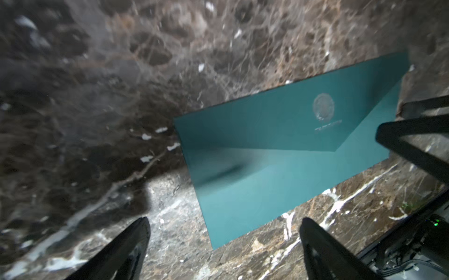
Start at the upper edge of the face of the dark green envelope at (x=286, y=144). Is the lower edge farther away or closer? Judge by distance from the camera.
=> Farther away
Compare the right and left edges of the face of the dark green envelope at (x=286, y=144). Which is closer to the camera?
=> Left
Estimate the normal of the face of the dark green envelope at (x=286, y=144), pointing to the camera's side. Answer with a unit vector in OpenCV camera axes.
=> (0.34, 0.30, -0.89)
